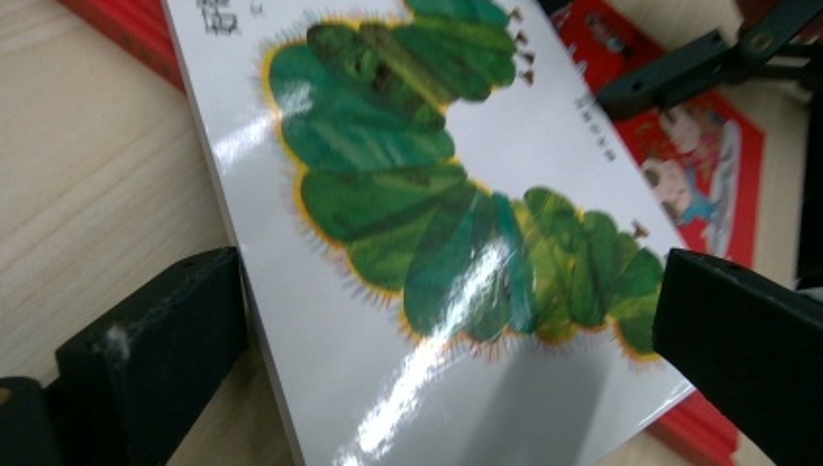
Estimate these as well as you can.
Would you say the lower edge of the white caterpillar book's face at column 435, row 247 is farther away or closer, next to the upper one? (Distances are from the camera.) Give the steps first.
Normal (right, down, forward): x=0.34, y=-0.38, z=-0.86
Result: closer
